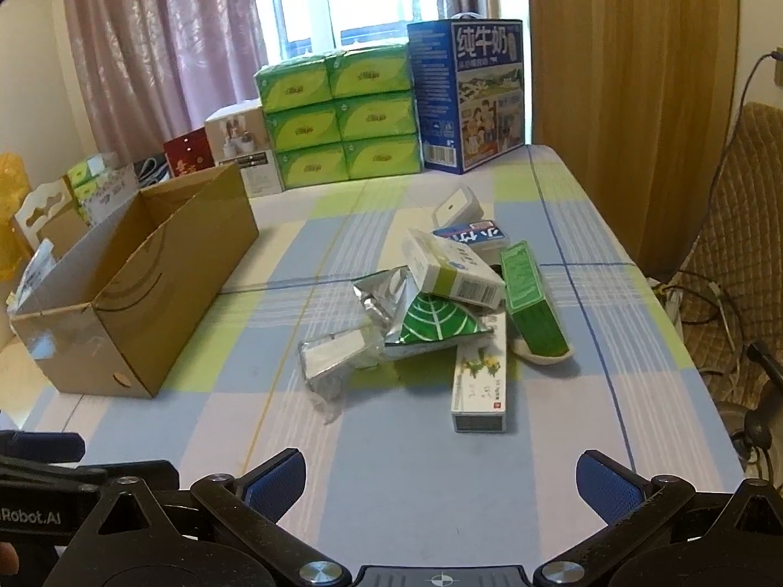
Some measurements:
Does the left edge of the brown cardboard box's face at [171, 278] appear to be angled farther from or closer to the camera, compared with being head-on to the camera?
Closer to the camera
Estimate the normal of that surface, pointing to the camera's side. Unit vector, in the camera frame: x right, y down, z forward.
x=0.98, y=-0.04, z=-0.19
